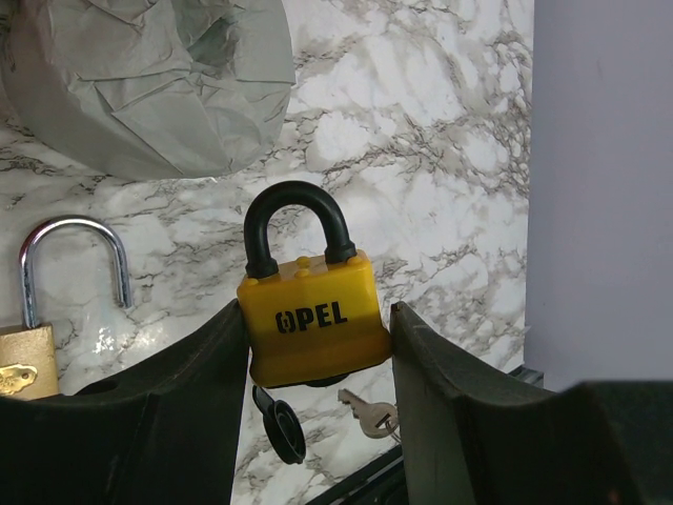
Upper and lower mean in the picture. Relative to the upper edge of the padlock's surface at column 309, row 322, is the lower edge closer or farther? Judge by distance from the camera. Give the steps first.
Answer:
Normal (right, down, forward): x=0.06, y=0.17, z=-0.98
Result: farther
